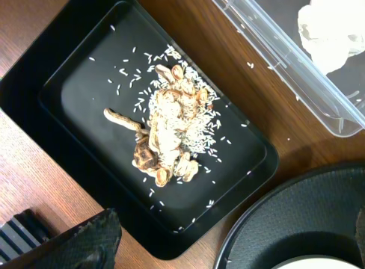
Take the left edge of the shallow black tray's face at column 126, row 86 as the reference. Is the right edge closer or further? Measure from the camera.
Closer
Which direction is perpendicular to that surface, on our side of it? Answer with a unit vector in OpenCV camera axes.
(-0.27, 0.12, -0.96)
